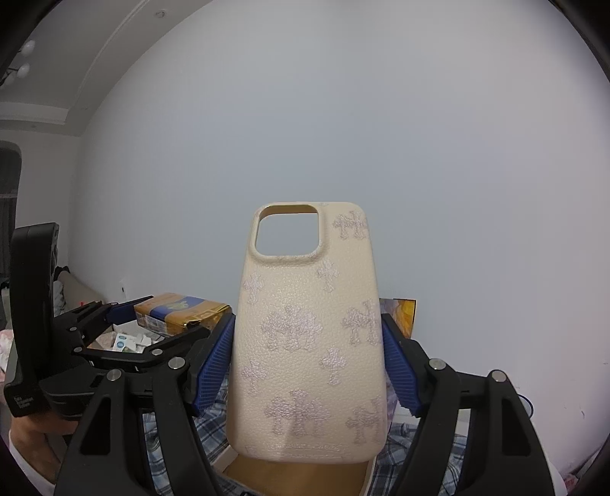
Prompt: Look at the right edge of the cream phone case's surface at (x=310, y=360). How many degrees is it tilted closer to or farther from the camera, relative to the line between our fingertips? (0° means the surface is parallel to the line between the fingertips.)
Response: closer by 4 deg

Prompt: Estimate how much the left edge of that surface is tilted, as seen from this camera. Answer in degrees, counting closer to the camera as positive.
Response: -2

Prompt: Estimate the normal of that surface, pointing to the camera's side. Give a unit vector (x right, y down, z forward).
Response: x=-0.06, y=-0.58, z=-0.81

